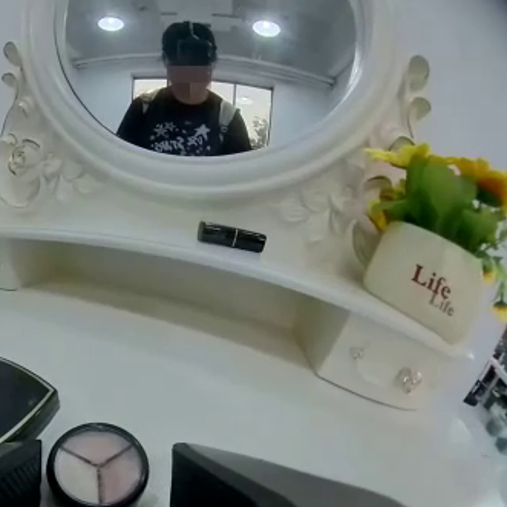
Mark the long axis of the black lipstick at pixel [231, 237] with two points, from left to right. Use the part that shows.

[198, 231] and [264, 244]

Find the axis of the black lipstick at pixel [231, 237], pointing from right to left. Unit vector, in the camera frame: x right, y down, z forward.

(-0.91, -0.20, -0.36)

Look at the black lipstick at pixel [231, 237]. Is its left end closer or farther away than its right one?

Closer.

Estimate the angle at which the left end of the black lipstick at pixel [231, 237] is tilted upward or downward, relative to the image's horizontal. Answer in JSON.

{"direction": "up", "degrees": 11}

